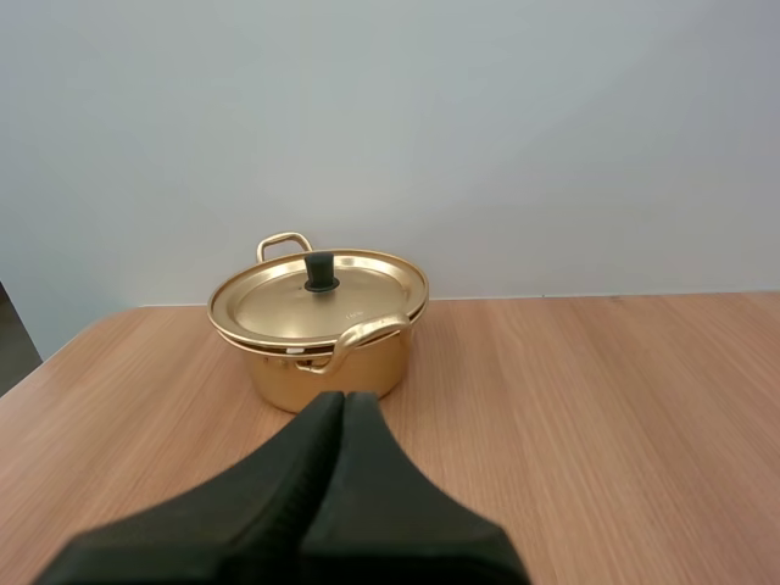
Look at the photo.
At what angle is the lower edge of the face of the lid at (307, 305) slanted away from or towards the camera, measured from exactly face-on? Towards the camera by 65°.
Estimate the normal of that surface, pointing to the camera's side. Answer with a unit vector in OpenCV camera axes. [-0.07, -0.91, -0.41]
